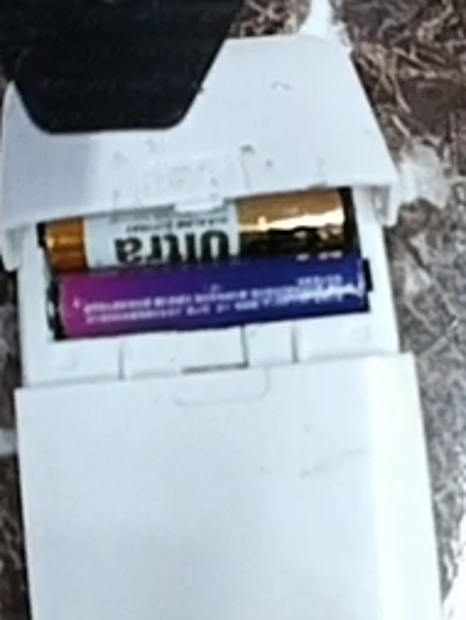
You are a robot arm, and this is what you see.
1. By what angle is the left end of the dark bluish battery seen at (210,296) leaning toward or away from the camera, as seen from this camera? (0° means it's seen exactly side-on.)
Toward by 3°
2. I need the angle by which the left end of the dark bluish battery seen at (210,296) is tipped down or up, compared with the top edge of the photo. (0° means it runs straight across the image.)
Down by 6°
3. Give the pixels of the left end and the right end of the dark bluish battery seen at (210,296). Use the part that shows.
(53,313) and (367,280)
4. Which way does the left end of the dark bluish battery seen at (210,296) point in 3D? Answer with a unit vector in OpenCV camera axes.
(-0.99, 0.11, -0.08)
